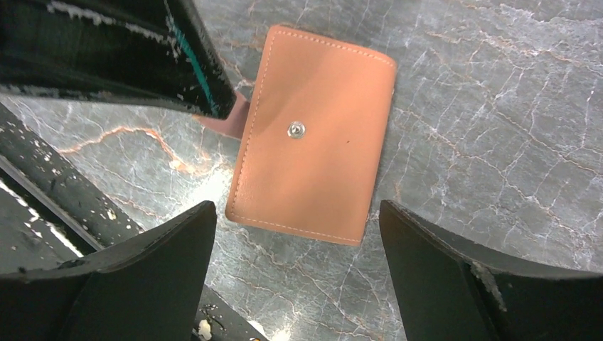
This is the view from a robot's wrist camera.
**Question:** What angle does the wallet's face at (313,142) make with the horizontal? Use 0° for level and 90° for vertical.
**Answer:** 12°

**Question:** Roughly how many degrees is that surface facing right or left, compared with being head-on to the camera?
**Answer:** 12° right

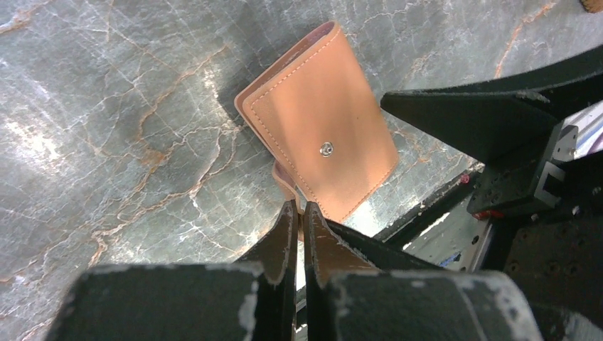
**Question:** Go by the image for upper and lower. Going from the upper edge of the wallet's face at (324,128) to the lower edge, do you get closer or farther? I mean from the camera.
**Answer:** farther

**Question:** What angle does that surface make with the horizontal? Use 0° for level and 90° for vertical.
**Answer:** 1°

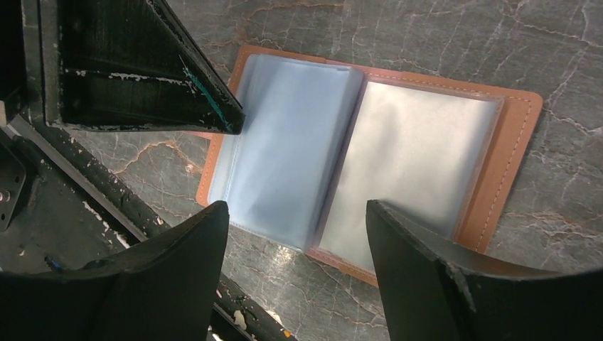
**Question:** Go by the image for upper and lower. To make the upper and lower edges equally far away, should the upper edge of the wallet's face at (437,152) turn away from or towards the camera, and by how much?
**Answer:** turn it 4° towards the camera

